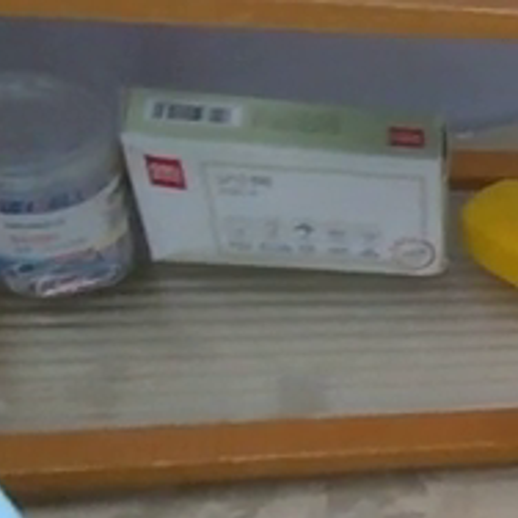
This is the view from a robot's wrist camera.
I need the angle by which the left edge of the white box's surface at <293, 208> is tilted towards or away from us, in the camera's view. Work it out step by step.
Normal (right, down, forward): [-0.11, 0.59, -0.80]
Result: Away from us by 6 deg
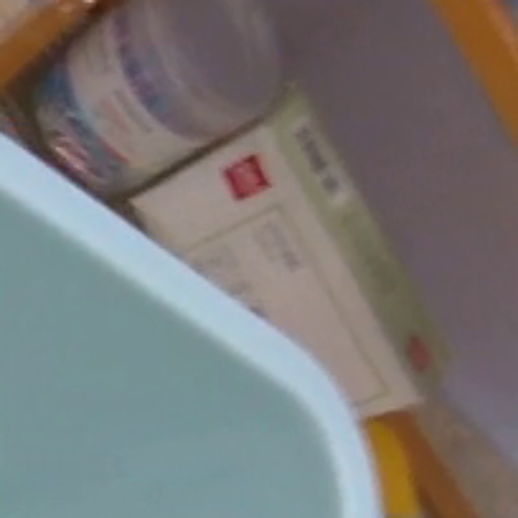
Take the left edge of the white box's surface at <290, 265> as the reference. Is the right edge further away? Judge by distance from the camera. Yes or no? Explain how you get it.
Normal (right, down, forward): [-0.31, 0.36, -0.88]
Result: No
